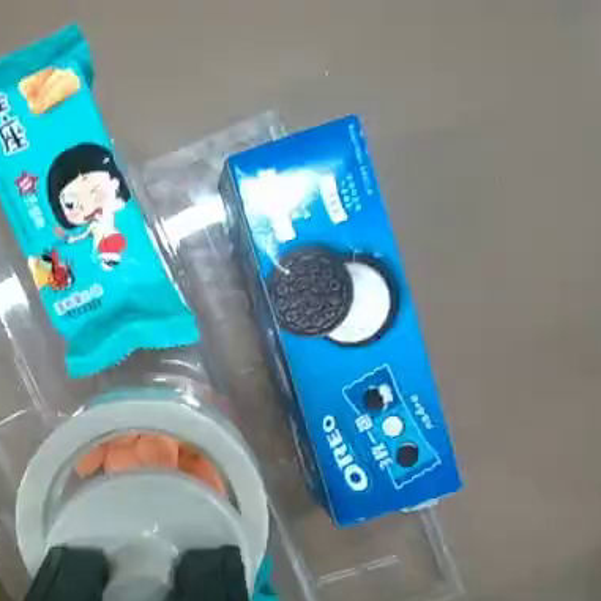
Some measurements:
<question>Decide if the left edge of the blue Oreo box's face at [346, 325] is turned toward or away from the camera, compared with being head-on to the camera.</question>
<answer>toward the camera</answer>
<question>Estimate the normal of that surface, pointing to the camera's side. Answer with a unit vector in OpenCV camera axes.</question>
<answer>x=0.16, y=-0.02, z=-0.99</answer>
